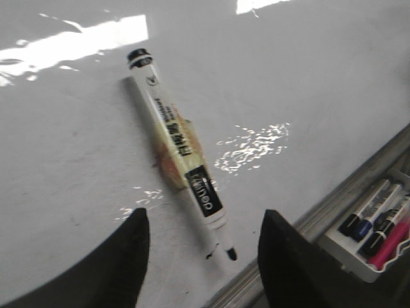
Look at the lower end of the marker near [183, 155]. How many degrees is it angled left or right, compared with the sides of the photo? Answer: Right by 26 degrees
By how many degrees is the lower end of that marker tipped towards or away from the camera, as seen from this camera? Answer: Away by 1 degree
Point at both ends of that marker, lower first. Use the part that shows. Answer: [234, 260] and [131, 51]
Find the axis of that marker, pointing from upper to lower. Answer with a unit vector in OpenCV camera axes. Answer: [0.45, 0.89, 0.03]
